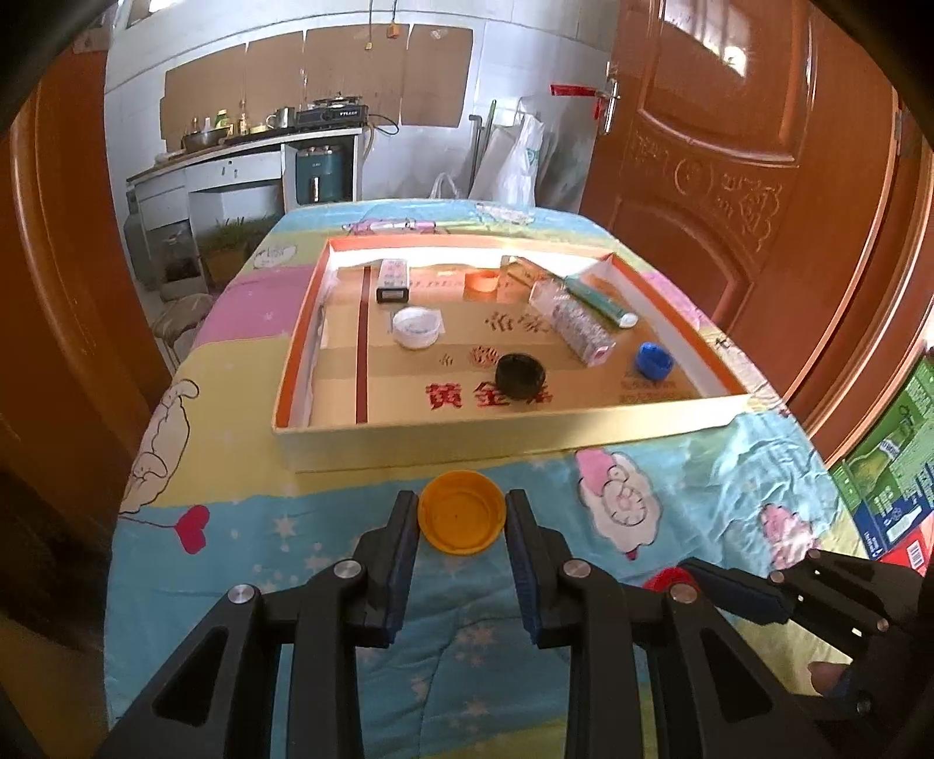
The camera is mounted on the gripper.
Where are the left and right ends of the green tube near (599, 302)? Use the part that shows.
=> (563, 278) and (634, 327)
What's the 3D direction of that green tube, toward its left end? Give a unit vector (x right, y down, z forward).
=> [-0.42, -0.58, 0.70]
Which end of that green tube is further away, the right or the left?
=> the left end
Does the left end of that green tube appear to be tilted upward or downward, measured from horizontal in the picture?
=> upward
